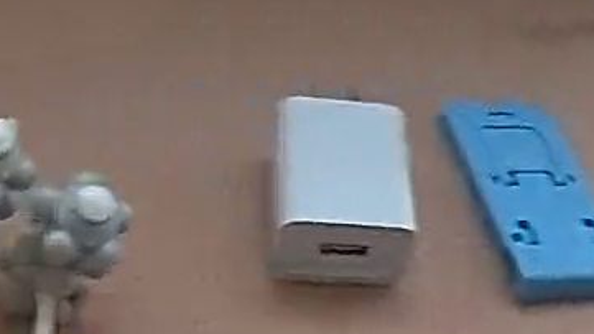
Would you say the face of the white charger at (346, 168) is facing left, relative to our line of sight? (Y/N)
N

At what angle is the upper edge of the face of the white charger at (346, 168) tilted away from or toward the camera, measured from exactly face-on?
Away from the camera by 45 degrees

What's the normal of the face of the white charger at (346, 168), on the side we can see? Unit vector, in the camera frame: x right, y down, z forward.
(0.16, -0.70, -0.70)

